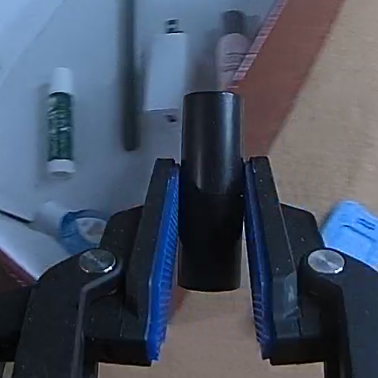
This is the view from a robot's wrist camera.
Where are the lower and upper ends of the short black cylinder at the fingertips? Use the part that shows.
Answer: (209,292) and (212,90)
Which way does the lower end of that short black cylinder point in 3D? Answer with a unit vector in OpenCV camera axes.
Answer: [-0.02, 1.00, 0.09]
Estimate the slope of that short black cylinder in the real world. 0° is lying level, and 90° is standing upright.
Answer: 18°
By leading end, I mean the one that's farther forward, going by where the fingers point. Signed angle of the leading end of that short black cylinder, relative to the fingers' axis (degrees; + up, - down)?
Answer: 64
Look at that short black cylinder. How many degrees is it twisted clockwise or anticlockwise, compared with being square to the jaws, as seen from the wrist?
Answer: Clockwise by 1°
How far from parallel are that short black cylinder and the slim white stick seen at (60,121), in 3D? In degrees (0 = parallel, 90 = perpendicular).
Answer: 21°
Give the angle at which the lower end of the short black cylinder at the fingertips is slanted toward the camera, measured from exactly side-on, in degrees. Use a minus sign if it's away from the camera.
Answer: -6
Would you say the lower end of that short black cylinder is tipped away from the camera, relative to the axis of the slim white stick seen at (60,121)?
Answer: Yes
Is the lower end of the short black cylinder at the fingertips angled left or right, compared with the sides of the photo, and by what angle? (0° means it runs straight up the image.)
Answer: Left by 1°
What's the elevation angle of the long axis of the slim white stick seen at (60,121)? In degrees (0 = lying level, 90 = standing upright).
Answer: 2°
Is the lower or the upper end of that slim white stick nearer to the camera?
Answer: Lower
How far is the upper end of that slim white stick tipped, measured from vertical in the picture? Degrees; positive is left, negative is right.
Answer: 1
